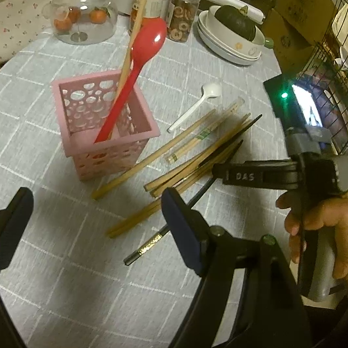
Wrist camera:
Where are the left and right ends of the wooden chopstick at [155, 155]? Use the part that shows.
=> [92, 197] and [214, 110]
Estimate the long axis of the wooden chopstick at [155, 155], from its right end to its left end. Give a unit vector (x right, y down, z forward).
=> x=-0.68, y=0.54, z=-0.49
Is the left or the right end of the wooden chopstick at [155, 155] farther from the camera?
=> the right end
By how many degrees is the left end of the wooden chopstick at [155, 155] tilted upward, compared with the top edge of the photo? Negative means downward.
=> -35
